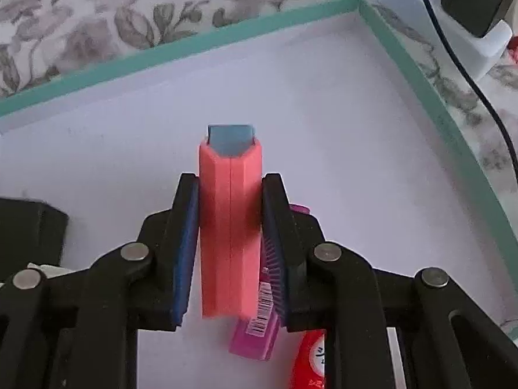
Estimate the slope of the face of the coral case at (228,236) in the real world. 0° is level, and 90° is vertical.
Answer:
40 degrees
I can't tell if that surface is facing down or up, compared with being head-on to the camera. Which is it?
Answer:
down
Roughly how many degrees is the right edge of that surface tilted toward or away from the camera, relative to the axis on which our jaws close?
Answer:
away by 2 degrees
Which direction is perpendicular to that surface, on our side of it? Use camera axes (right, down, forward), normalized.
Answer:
(0.13, 0.32, -0.94)
